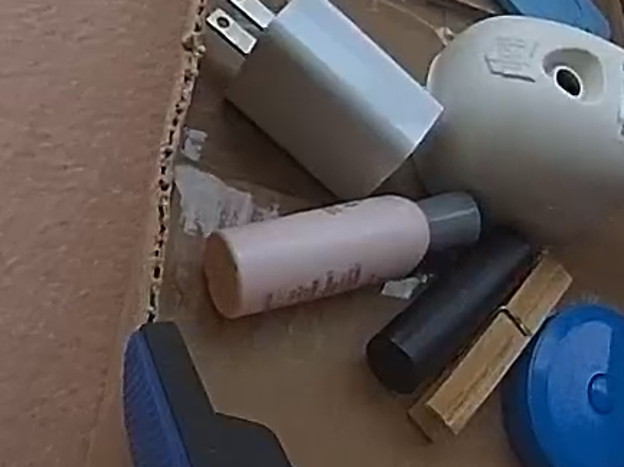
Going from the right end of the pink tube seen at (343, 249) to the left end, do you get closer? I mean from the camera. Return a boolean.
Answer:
True
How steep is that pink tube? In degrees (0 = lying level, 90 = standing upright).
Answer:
3 degrees
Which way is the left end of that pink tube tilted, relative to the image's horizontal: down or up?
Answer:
Down
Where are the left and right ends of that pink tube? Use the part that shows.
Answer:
(205, 283) and (479, 212)
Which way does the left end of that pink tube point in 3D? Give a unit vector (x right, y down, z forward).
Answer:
x=-0.83, y=0.18, z=-0.52
